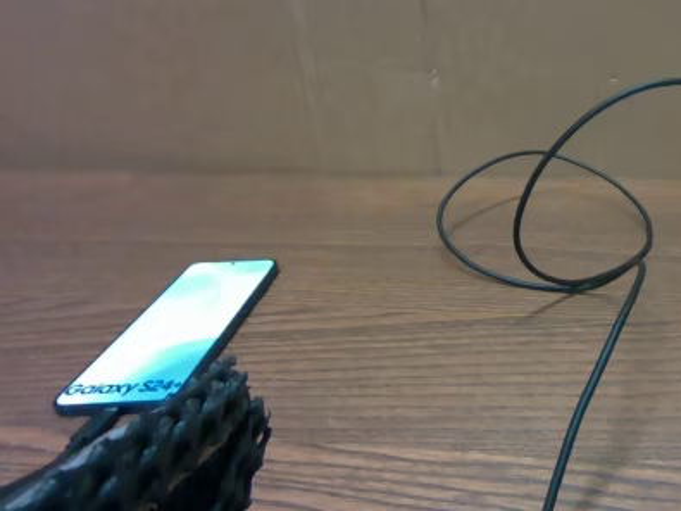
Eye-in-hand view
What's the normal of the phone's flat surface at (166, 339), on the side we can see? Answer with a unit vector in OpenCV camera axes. [-0.21, -0.85, -0.48]
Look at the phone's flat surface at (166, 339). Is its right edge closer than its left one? Yes
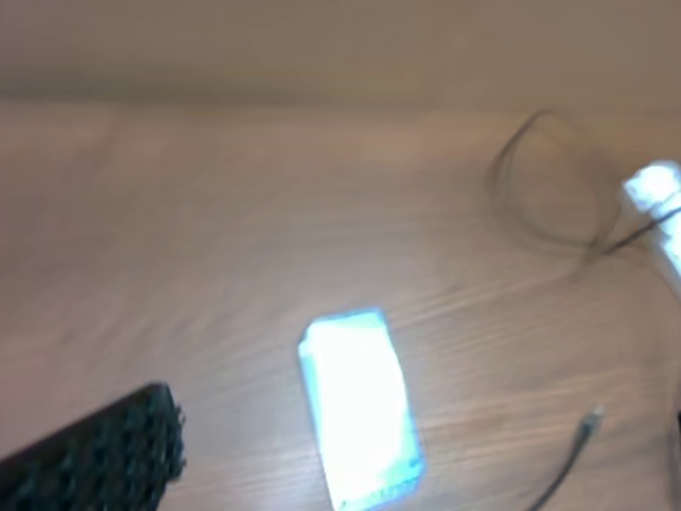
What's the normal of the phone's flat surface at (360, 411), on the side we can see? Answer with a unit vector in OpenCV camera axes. [0.10, -0.47, -0.88]
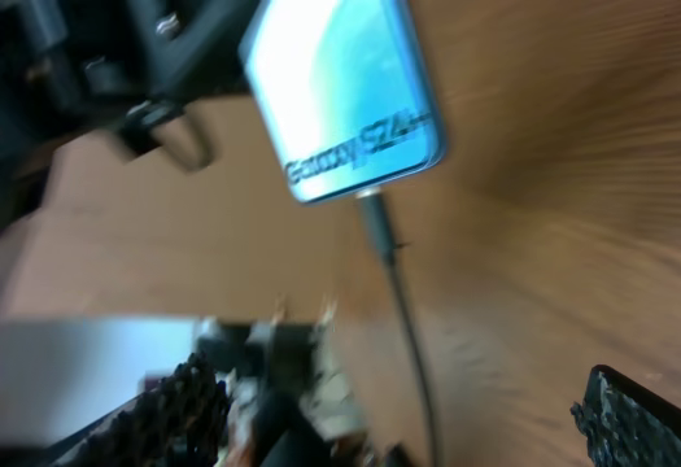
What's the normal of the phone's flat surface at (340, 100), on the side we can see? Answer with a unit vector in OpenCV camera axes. [-0.71, 0.31, -0.63]
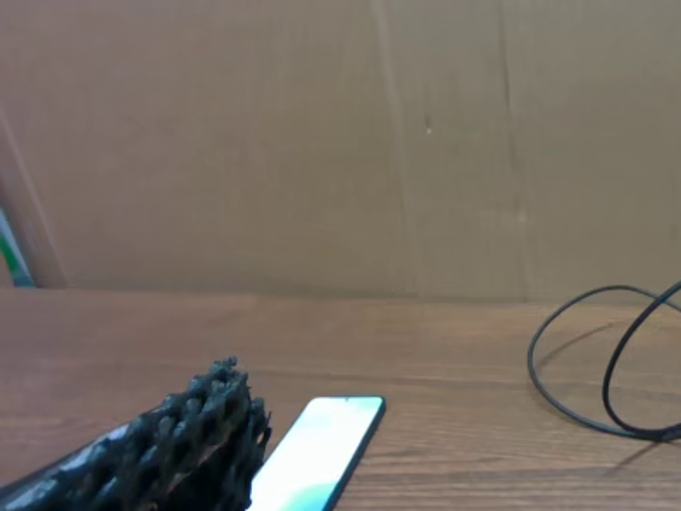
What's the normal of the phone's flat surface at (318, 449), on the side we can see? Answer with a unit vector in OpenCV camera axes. [-0.21, -0.91, -0.35]
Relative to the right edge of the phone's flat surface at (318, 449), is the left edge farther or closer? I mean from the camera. Farther
